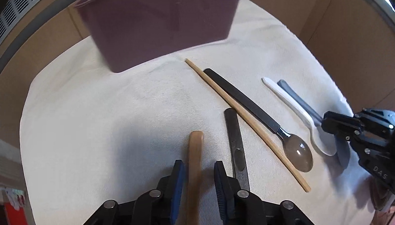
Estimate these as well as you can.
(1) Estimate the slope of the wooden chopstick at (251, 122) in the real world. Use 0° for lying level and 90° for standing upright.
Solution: 0°.
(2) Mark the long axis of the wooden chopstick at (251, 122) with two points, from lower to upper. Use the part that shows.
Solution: (309, 191) and (185, 59)
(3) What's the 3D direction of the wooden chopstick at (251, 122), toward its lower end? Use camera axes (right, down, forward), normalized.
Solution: (0.65, 0.70, -0.31)
